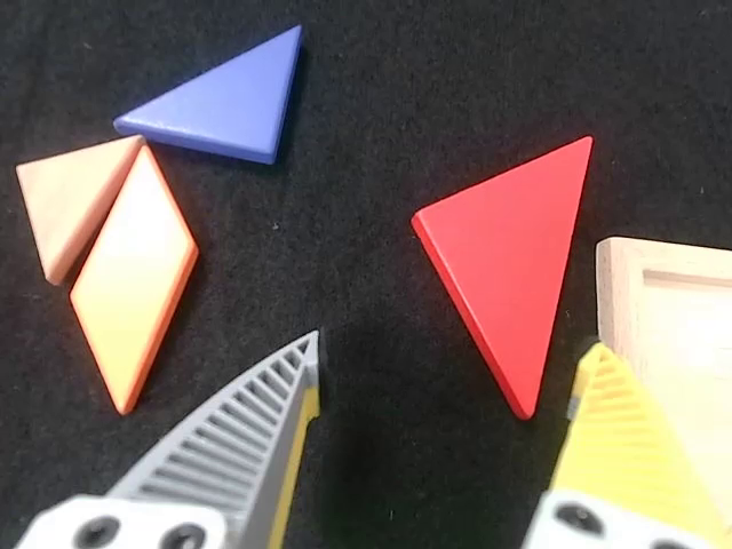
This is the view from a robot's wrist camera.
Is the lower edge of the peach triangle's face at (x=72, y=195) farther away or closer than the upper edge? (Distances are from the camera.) Closer
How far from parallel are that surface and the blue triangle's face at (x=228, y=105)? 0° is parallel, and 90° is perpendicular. 3 degrees
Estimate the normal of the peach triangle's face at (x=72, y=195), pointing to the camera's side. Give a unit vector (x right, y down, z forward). x=0.14, y=-0.27, z=-0.95
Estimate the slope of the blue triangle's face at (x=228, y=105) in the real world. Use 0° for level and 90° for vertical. 3 degrees
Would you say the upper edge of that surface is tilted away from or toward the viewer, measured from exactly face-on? Away from the viewer
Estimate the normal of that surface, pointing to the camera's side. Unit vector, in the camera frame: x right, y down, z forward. x=0.12, y=-0.31, z=-0.94
